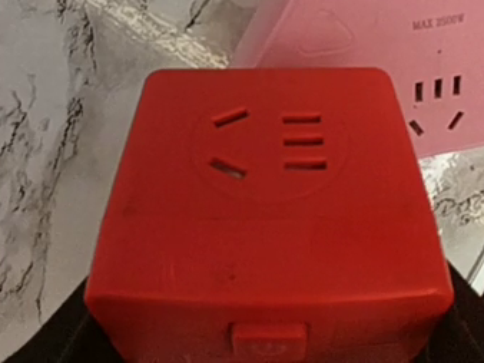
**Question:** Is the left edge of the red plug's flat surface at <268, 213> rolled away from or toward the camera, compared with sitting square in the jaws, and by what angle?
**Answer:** 1° toward.

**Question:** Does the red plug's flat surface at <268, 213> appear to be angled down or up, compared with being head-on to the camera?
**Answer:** Up.

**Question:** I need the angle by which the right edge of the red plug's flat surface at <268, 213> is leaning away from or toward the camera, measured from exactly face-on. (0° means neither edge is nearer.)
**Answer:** 0°.

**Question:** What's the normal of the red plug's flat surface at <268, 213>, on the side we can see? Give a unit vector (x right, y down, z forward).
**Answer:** (-0.04, -0.65, -0.76)

